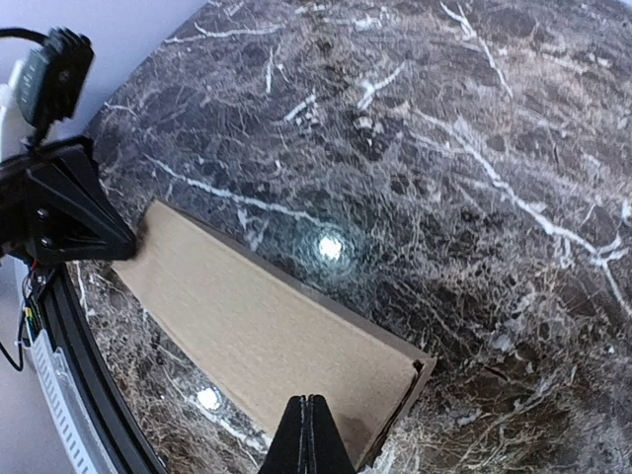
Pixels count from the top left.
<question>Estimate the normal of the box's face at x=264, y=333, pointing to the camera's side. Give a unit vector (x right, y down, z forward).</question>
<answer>[-0.35, -0.37, -0.86]</answer>
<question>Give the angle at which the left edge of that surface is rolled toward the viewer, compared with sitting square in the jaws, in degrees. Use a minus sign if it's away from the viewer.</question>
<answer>-21</answer>
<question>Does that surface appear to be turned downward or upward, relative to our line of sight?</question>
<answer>up</answer>
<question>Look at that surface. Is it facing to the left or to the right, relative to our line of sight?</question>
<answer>left</answer>
